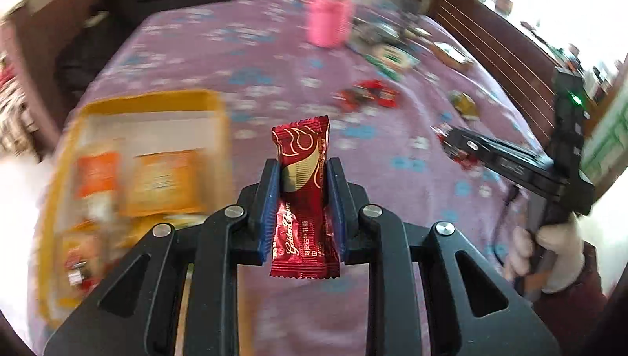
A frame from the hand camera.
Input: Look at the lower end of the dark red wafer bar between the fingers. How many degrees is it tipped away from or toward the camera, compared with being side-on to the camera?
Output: 12 degrees toward the camera
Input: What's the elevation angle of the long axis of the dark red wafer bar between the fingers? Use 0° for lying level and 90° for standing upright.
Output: 13 degrees
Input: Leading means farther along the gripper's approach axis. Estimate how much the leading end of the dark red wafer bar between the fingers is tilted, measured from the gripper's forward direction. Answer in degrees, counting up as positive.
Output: 41
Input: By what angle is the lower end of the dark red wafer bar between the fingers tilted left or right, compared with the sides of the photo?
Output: 0 degrees
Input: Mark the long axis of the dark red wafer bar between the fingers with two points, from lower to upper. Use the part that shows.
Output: <304, 279> and <304, 116>
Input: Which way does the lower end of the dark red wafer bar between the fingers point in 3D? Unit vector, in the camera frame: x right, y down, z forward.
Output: x=0.02, y=0.96, z=-0.27
